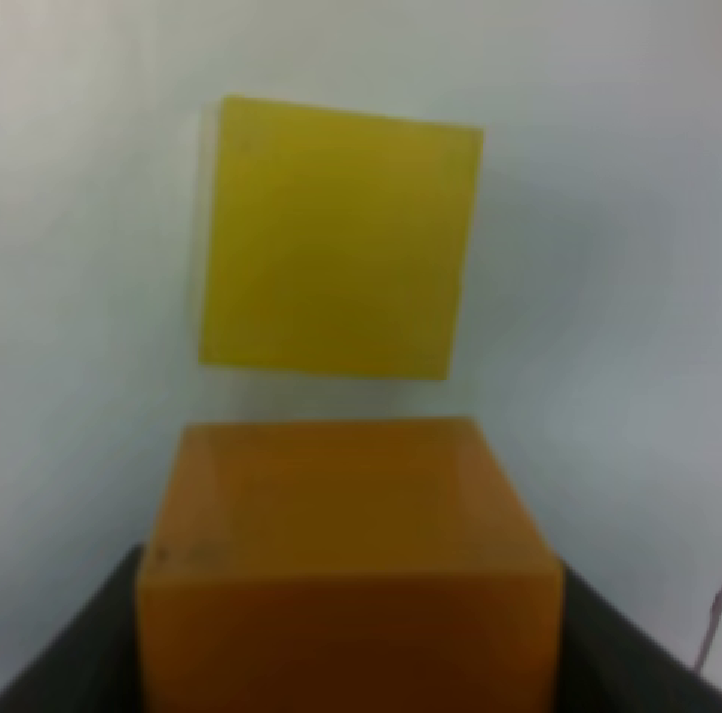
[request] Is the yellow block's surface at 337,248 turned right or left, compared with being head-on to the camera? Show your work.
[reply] Normal (right, down, forward): x=0.25, y=0.26, z=-0.93
Result: Right
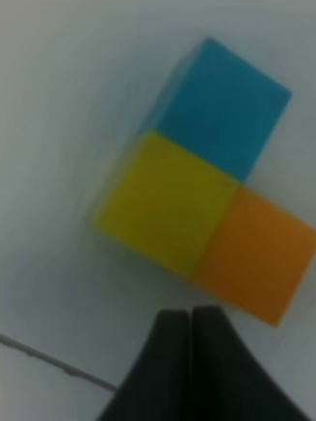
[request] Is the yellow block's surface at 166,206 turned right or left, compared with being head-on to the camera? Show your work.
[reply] Normal (right, down, forward): x=0.27, y=0.04, z=-0.96
Result: Right
